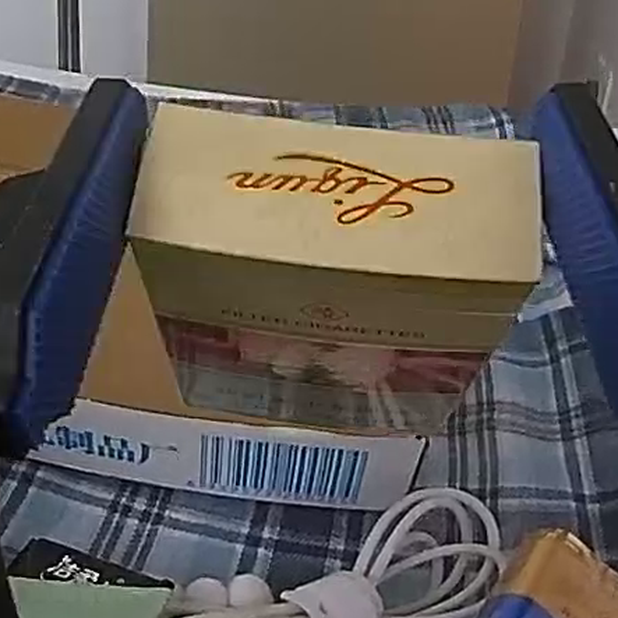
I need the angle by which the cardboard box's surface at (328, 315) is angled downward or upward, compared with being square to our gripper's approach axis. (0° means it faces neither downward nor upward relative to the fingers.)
23° downward
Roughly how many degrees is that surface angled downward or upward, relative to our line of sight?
67° downward
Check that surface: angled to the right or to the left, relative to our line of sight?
To the left
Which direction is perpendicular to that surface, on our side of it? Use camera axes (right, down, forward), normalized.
[-0.11, 0.91, -0.39]
